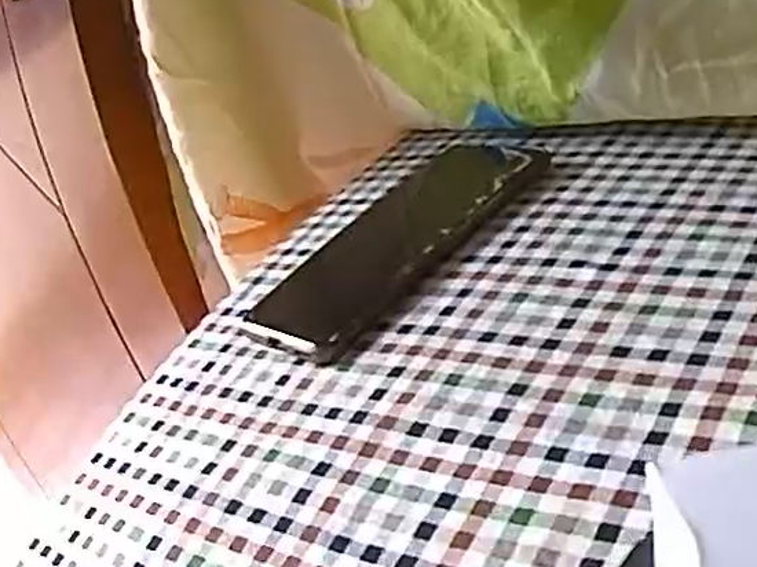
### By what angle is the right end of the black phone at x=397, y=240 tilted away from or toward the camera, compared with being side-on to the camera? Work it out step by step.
Ends: right x=535, y=133; left x=268, y=357
Axis, left to right (right, down, forward): x=0.70, y=-0.57, z=0.43
Result: 29° away from the camera

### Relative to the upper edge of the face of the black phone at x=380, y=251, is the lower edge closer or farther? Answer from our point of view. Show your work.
Normal (right, down, forward): x=-0.37, y=-0.81, z=-0.45
Result: closer

